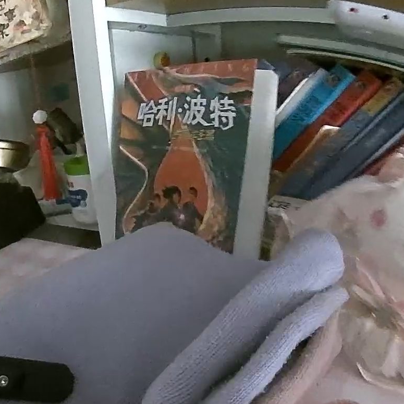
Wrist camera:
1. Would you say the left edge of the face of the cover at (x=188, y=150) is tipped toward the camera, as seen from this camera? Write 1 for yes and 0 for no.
0
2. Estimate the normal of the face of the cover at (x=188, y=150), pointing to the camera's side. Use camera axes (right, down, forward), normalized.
x=-0.63, y=0.02, z=-0.78
